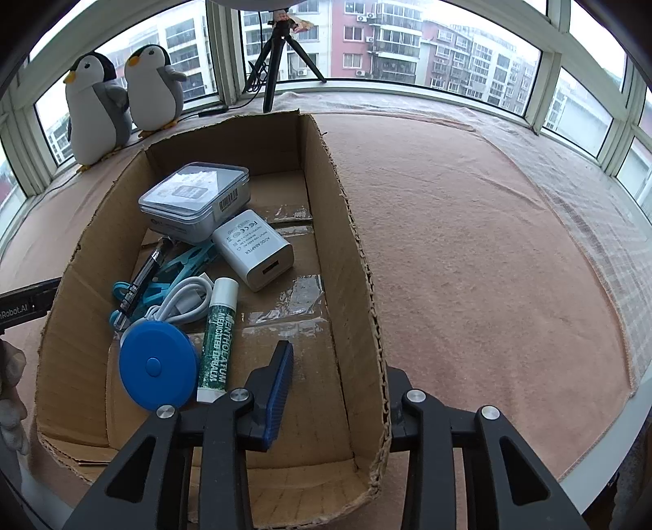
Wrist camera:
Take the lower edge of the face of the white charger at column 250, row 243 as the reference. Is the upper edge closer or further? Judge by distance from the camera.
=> further
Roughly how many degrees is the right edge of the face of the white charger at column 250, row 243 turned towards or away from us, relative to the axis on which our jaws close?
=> away by 1°
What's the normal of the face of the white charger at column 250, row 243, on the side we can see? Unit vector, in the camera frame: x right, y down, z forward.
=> (0.01, -0.59, -0.81)
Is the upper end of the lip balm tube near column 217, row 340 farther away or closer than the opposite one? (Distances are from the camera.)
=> farther away
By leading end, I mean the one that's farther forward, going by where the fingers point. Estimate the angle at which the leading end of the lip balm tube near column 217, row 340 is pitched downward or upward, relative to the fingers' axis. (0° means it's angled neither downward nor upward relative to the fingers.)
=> up by 42°
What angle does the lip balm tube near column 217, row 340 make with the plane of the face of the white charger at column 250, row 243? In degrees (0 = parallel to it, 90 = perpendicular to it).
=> 1°
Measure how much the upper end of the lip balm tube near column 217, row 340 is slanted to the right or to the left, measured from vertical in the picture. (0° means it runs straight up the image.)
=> right by 8°
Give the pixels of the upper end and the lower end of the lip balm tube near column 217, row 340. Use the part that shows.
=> column 228, row 278 and column 211, row 403
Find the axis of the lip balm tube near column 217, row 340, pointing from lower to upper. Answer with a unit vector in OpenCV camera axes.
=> (-0.03, -0.79, 0.61)
